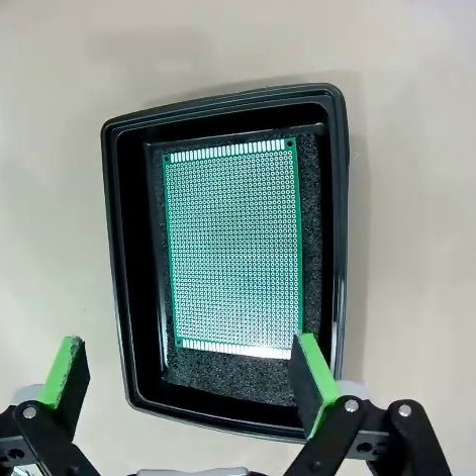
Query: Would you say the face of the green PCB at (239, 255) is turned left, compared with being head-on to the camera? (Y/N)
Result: Y
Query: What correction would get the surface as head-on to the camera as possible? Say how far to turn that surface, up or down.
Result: Turn it 9° up.
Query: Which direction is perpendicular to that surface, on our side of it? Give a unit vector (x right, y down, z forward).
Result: (-0.32, 0.11, -0.94)
